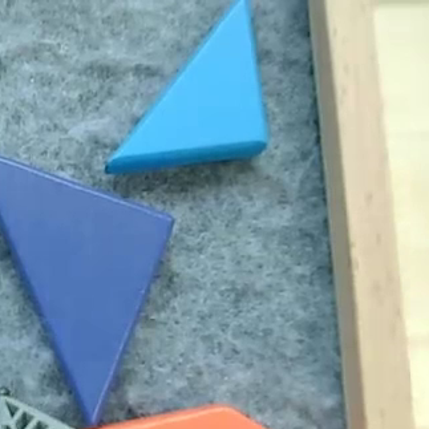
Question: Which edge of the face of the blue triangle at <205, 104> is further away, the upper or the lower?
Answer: The upper edge

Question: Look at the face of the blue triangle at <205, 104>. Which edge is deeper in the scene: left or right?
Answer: The right edge

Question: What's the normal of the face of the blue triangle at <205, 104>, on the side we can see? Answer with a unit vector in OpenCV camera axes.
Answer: x=0.22, y=-0.24, z=-0.95

